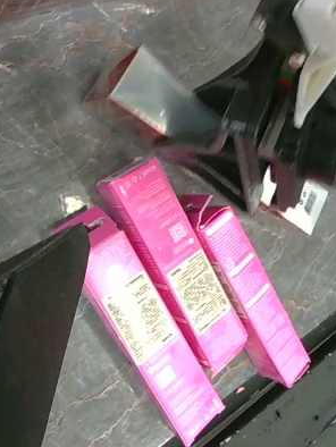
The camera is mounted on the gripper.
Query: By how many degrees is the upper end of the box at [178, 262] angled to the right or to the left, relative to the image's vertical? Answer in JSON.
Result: {"direction": "left", "degrees": 27}
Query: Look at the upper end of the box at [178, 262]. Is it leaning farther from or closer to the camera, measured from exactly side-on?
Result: closer
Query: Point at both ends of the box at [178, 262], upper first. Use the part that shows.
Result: [129, 164] and [230, 365]
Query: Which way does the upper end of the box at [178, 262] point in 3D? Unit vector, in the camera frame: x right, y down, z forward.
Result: x=-0.43, y=-0.86, z=-0.27
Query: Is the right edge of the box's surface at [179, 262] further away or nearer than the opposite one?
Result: further away
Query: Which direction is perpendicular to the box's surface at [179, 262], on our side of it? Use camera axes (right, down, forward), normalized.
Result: x=0.45, y=0.06, z=-0.89
